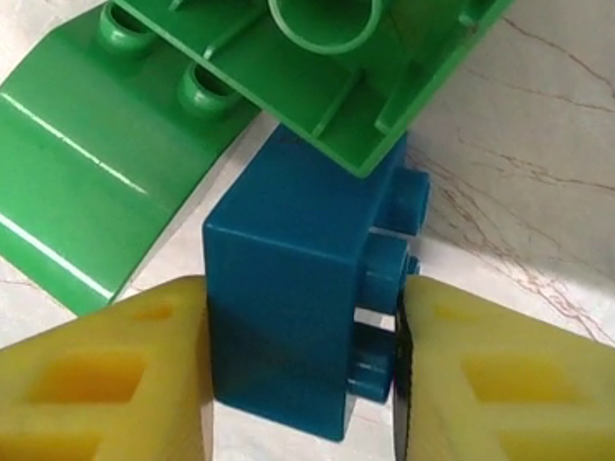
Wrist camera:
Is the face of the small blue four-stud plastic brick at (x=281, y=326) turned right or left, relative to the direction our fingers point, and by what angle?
16° left
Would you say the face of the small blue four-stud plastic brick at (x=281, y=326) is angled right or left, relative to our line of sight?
Left
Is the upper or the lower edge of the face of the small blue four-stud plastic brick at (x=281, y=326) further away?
Lower
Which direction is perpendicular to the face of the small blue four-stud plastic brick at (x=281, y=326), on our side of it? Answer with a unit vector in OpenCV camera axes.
x=-0.27, y=0.60, z=-0.76
